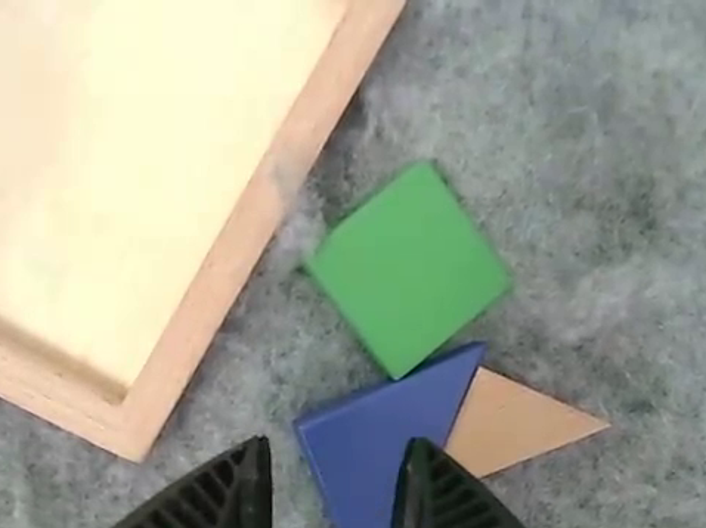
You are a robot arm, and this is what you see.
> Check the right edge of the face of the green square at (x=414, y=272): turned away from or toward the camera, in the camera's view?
Away.
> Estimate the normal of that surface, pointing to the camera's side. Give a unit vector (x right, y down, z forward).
x=0.15, y=-0.03, z=-0.99
